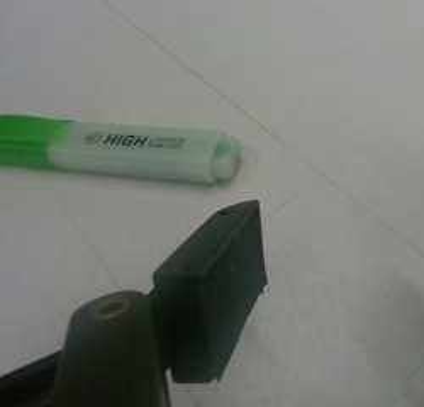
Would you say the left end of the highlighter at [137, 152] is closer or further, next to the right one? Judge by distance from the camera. further
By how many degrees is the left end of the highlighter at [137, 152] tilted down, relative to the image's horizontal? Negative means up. -5
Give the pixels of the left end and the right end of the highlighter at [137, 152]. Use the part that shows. [0, 141] and [240, 160]
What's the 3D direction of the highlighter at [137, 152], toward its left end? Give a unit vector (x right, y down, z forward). [-0.90, -0.09, 0.42]
